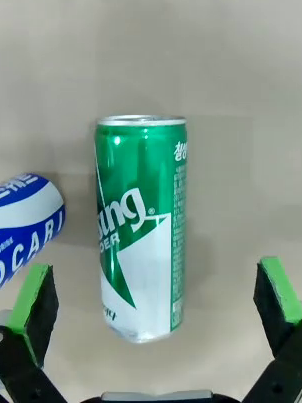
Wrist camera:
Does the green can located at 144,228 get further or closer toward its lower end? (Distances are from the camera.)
further

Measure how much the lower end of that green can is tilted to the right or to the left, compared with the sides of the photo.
to the left by 1 deg

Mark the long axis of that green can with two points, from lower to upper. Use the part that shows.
142,342 and 146,115

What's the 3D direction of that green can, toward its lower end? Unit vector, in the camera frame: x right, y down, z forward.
(-0.02, 0.95, 0.30)

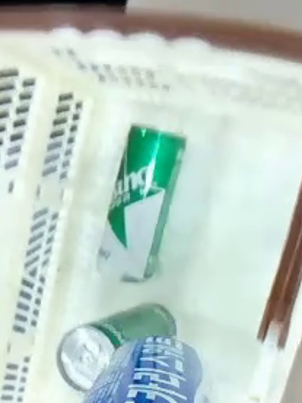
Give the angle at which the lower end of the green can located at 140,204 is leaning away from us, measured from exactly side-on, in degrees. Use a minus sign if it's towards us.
4

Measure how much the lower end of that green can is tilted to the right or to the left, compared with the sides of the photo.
to the left by 14 deg

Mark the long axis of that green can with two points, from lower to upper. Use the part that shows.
121,279 and 159,129

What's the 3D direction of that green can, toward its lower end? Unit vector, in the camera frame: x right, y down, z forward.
(-0.25, 0.97, 0.06)

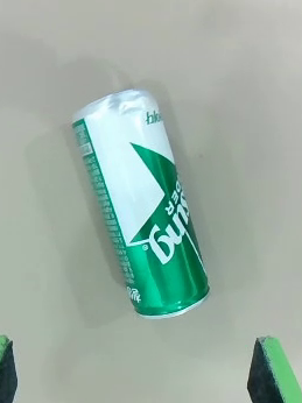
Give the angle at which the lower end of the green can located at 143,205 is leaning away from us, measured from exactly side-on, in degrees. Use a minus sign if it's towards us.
7

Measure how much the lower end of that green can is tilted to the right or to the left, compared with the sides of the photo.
to the right by 15 deg

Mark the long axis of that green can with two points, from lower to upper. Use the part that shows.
173,316 and 112,94

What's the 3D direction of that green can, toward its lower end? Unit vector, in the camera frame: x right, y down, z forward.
(0.26, 0.96, 0.11)

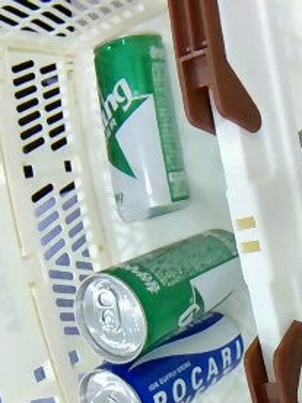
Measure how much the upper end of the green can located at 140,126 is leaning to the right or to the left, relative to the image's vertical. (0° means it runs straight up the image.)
to the left by 10 deg

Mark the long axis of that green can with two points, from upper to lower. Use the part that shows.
127,36 and 157,216

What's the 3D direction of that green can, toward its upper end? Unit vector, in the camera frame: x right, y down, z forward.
(-0.21, -0.98, -0.01)

